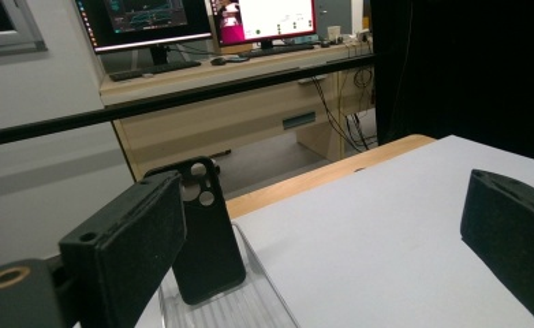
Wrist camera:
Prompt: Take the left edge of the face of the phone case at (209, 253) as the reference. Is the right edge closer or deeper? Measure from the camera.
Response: Deeper

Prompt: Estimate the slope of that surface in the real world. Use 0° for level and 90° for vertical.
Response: 70°

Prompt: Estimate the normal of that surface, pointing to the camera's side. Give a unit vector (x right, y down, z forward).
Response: x=0.31, y=0.01, z=-0.95

